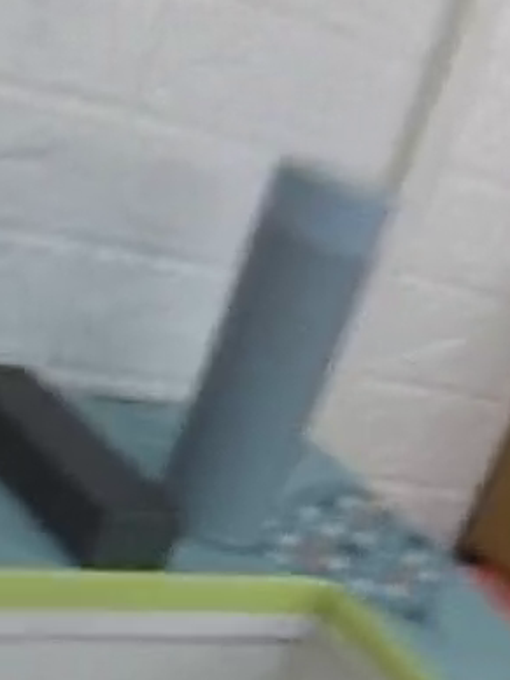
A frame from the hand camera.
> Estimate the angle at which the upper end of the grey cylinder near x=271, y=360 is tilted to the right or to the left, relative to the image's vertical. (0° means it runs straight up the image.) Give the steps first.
Ends: upper x=335, y=178; lower x=203, y=540
Result: right by 20°
